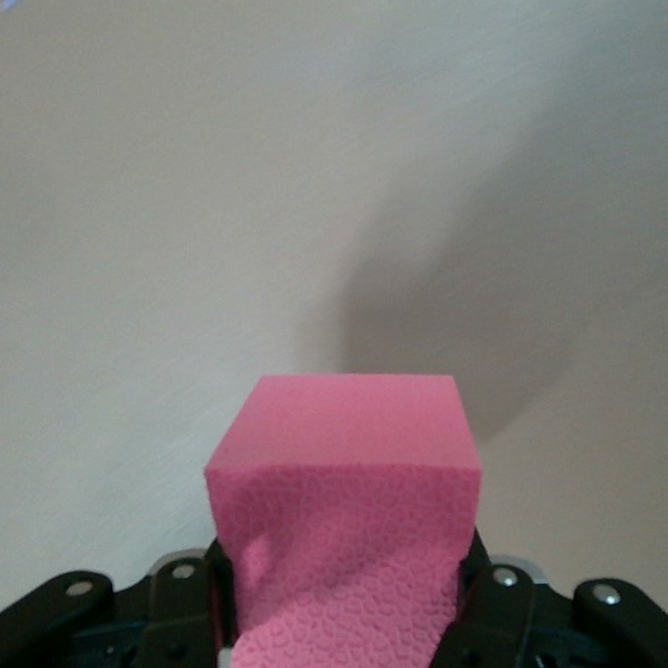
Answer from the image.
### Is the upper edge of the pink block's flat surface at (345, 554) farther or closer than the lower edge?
closer

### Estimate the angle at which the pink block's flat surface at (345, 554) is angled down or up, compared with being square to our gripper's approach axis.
down by 8 degrees

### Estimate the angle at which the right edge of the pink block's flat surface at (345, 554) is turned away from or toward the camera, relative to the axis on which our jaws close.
away by 1 degree

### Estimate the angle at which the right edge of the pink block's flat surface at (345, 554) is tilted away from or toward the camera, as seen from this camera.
toward by 4 degrees

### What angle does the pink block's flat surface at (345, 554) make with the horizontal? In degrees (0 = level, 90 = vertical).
4 degrees

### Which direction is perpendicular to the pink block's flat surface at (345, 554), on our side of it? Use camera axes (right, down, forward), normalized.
[-0.08, 0.22, -0.97]

